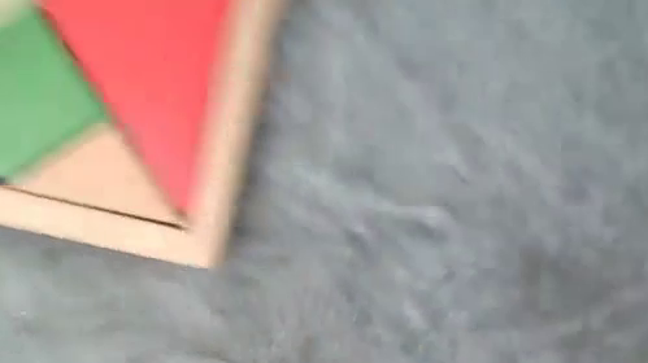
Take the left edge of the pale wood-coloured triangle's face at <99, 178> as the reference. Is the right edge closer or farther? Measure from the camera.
Closer

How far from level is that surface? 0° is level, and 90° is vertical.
5°

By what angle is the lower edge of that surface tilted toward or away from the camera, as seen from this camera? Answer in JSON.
{"direction": "toward", "degrees": 1}

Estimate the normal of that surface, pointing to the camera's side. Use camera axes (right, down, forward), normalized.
[-0.15, -0.03, -0.99]

